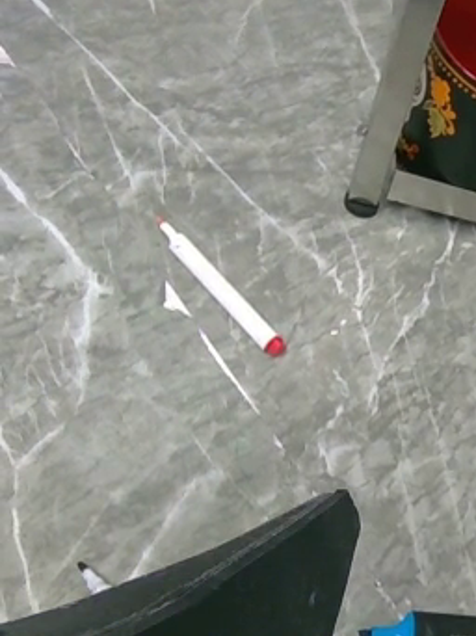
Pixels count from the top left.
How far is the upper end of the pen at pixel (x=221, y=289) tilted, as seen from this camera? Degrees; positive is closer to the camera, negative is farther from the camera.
-31

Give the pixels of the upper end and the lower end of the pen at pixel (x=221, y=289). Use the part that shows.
(x=156, y=218) and (x=281, y=354)

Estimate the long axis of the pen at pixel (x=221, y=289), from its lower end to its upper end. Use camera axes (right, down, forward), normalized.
x=-0.57, y=-0.67, z=0.47

